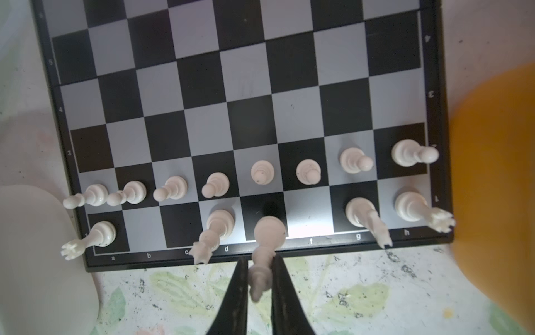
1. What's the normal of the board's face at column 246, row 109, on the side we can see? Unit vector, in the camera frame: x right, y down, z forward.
x=-0.07, y=0.12, z=-0.99
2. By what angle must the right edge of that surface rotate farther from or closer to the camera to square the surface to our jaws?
turn it farther from the camera by 6 deg
